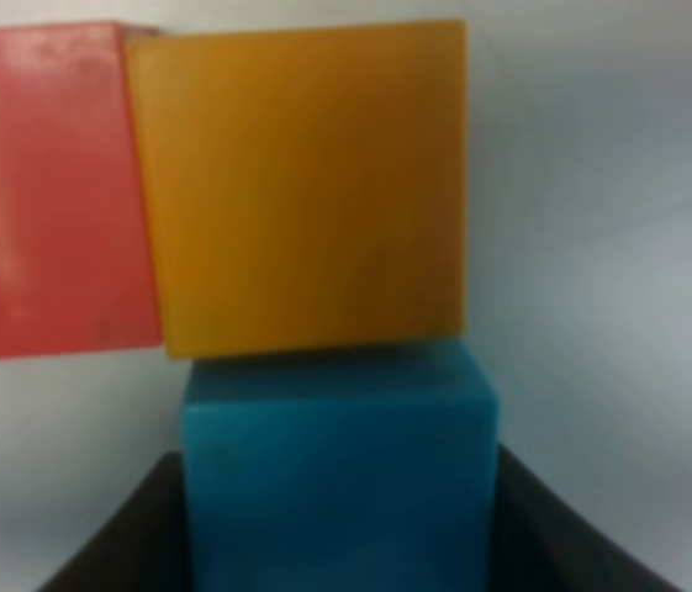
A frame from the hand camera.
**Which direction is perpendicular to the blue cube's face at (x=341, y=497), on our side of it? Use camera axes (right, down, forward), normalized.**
(0.08, 0.25, -0.97)

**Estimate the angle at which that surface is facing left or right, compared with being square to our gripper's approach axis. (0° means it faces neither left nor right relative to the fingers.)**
1 degree right

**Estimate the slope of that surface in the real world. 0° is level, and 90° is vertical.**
7 degrees

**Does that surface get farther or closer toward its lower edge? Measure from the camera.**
farther

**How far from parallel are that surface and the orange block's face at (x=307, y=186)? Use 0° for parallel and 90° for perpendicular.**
4 degrees

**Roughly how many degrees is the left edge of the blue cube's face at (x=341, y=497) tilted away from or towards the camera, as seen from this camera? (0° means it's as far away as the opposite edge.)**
5 degrees towards

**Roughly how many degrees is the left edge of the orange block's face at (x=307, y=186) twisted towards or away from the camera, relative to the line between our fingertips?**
5 degrees towards

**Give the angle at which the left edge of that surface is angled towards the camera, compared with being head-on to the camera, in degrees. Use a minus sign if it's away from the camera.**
6

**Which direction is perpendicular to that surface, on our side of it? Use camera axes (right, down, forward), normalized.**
(0.15, 0.24, -0.96)

